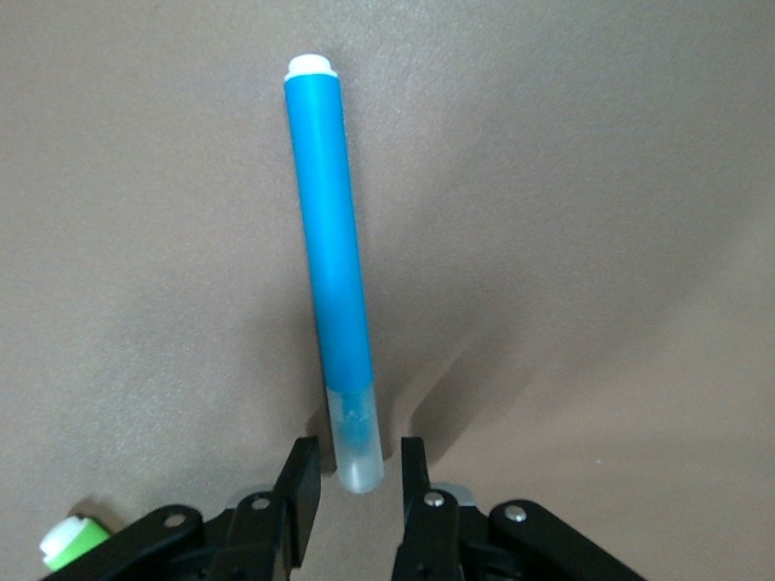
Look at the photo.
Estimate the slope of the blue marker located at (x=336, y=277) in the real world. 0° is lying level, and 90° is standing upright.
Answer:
1 deg
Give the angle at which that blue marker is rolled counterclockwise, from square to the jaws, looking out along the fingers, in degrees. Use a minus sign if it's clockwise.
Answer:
5
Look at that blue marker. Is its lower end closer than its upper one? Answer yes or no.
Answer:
No
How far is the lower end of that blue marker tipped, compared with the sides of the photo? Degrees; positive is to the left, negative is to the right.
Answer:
-7
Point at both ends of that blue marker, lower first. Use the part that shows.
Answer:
(x=364, y=492) and (x=307, y=54)
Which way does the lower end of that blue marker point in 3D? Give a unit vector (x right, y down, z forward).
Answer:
(0.11, 0.97, 0.21)
